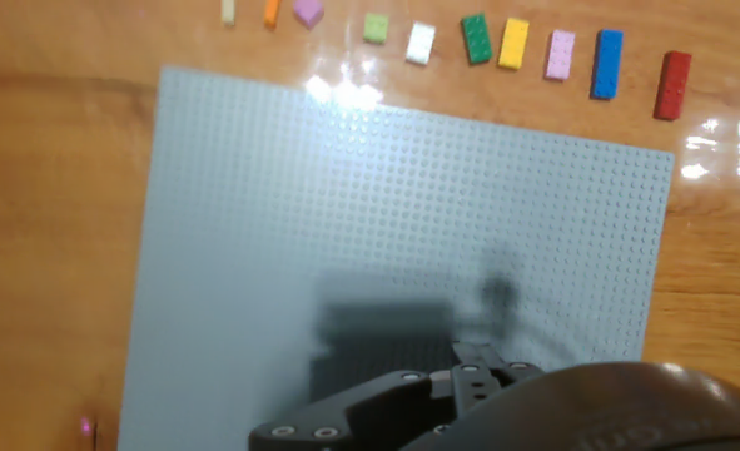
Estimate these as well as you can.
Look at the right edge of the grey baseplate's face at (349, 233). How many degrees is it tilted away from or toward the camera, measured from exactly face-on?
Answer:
0 degrees
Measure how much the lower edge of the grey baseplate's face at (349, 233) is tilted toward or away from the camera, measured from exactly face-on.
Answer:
away from the camera by 3 degrees
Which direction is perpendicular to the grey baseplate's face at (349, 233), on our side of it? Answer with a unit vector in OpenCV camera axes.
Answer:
(0.04, 0.04, -1.00)
